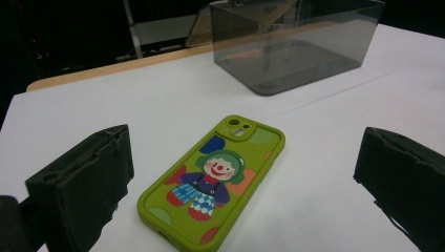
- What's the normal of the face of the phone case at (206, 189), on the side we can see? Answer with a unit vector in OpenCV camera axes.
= x=-0.02, y=-0.78, z=-0.62
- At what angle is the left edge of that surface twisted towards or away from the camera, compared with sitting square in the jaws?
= 1° away
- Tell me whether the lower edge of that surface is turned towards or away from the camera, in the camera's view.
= towards
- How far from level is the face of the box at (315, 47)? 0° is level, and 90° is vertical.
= 90°
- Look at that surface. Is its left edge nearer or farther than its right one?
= nearer
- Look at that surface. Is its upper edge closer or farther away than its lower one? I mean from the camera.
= closer
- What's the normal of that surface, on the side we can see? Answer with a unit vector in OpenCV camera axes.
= x=0.47, y=0.54, z=-0.69
